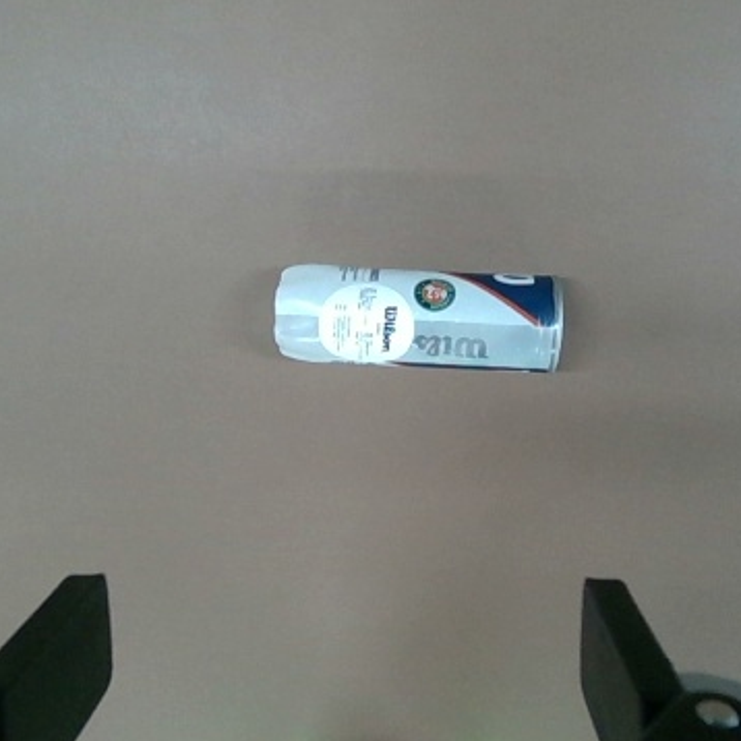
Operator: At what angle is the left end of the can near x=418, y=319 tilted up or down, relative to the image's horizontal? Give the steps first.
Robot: Ends: left x=275, y=308; right x=562, y=330
Result: 4° up.
